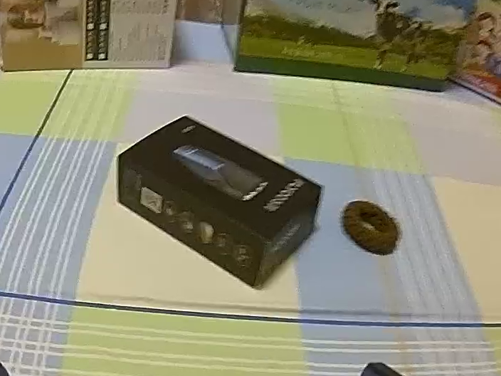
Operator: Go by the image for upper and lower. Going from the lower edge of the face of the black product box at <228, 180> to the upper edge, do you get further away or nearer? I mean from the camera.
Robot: further away
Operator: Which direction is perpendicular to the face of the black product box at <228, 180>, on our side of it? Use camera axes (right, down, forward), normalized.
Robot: [0.19, -0.77, -0.61]
